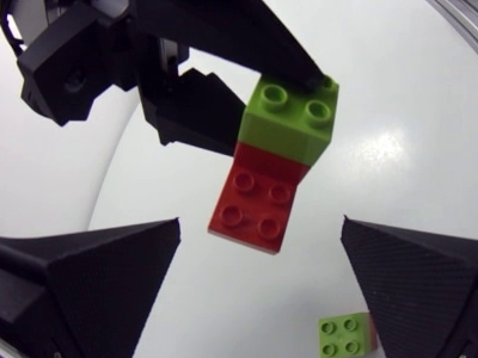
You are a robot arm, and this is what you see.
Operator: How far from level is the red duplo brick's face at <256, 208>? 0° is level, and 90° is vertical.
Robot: 41°
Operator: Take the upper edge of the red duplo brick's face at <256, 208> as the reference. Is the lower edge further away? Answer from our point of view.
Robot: No
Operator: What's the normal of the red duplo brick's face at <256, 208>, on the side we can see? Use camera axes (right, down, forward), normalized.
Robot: (0.02, -0.39, -0.92)
